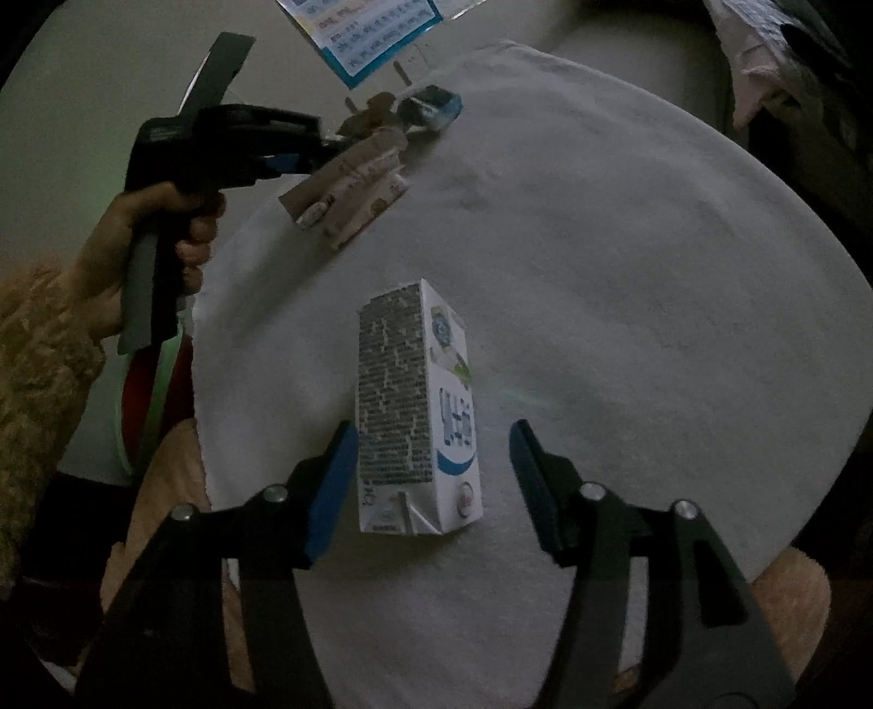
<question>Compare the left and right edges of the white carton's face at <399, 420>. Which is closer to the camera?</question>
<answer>Right</answer>
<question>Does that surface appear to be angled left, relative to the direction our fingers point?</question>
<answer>Yes</answer>
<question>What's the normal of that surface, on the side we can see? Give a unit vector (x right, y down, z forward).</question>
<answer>x=-0.39, y=-0.29, z=-0.87</answer>
